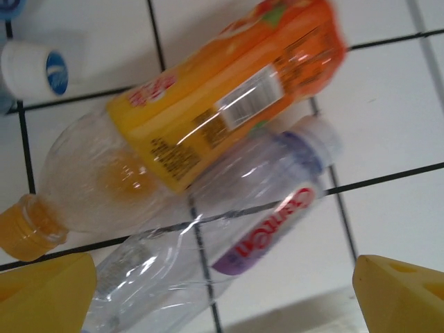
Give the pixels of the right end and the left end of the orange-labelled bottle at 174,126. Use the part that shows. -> 333,12 and 3,249
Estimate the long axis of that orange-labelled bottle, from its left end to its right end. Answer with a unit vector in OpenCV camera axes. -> (0.80, -0.59, 0.07)
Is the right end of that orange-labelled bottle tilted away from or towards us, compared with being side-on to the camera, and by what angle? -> away by 1 degree
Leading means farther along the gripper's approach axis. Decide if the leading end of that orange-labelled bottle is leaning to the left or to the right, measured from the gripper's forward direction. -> right
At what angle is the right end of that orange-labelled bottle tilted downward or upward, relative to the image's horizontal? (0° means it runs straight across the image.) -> up by 36 degrees
